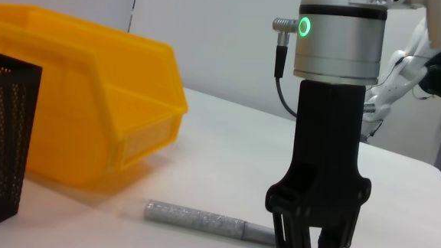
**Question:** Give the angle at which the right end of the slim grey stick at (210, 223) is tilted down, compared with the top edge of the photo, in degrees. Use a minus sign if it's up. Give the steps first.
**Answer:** Ends: right (276, 237); left (144, 208)
Result: 12

